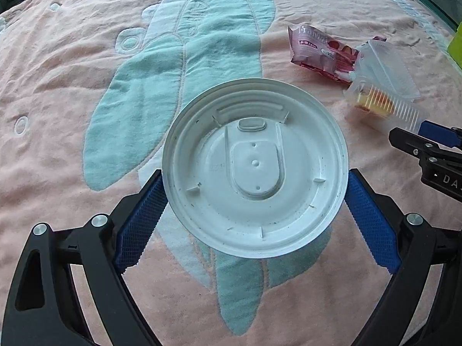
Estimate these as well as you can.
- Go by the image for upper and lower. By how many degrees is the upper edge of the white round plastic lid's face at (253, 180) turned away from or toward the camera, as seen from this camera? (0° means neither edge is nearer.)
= 14 degrees away
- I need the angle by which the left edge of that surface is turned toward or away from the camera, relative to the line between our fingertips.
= 1 degree toward
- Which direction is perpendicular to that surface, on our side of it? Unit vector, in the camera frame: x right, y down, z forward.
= x=-0.06, y=-0.27, z=-0.96
